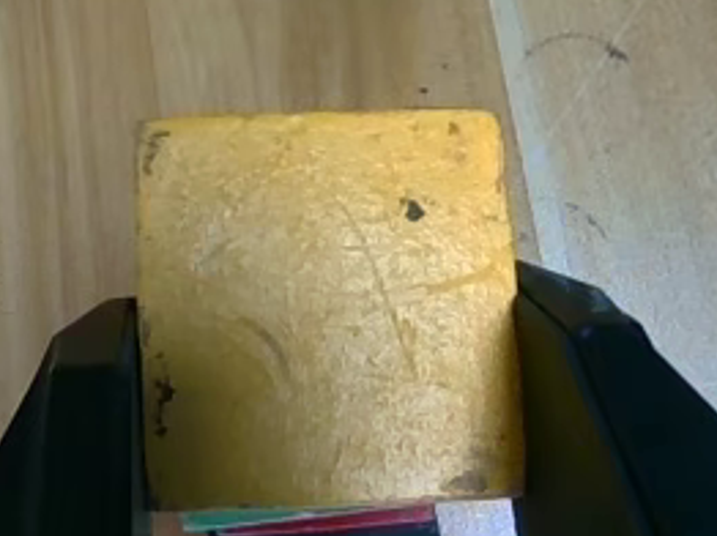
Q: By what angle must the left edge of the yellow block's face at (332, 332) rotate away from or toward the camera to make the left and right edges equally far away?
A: turn it 6 degrees away from the camera
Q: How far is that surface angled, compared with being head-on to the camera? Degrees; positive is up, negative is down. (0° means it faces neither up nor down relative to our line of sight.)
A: 3
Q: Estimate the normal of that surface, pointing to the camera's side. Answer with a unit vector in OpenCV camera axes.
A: [0.13, -0.11, -0.99]
